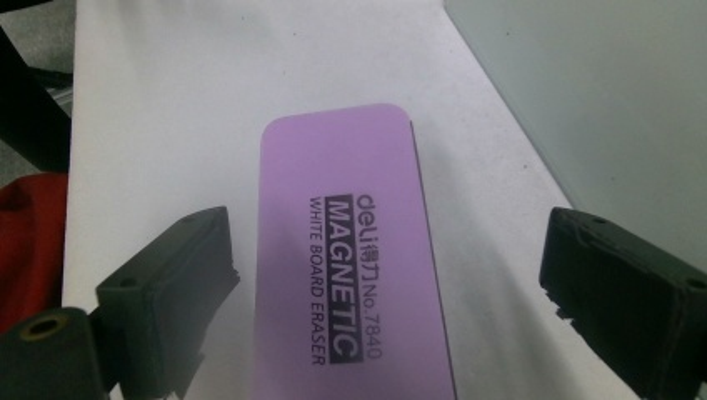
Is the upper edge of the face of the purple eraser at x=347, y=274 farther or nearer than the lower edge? farther
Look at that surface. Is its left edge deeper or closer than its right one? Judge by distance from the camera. deeper
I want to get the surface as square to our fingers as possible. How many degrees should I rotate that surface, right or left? turn it right by 10°
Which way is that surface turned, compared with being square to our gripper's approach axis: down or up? up
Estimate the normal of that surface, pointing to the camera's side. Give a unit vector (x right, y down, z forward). x=-0.12, y=-0.41, z=-0.90
